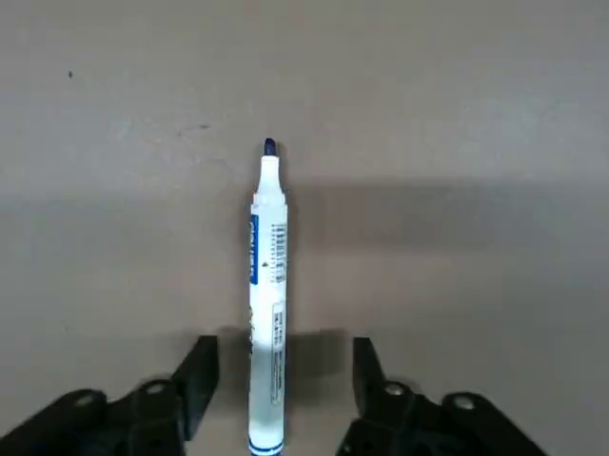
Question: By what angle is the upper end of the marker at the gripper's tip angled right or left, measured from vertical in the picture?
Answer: 0°

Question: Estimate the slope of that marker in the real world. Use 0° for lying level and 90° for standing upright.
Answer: 0°

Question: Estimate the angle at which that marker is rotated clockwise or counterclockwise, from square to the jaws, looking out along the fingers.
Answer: 1° clockwise

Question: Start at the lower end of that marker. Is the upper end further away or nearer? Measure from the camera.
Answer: Nearer

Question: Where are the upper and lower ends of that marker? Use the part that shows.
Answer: (269, 139) and (267, 455)

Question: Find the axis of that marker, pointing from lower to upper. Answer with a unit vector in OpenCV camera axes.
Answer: (0.02, -0.99, -0.10)

